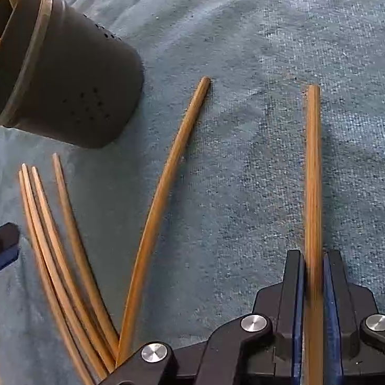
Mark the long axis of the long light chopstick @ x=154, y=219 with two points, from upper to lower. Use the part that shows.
x=207, y=77 and x=121, y=366
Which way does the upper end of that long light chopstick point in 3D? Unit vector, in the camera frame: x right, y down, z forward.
[0.32, -0.95, 0.01]
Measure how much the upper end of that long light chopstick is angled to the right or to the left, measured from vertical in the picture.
17 degrees to the right
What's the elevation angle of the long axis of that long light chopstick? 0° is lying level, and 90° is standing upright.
6 degrees
